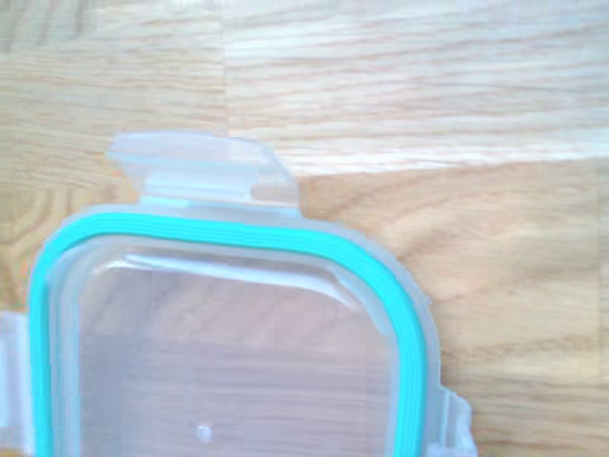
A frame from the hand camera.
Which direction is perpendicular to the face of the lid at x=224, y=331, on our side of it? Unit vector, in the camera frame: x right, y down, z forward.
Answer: [-0.45, 0.06, -0.89]
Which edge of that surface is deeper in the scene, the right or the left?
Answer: The left edge
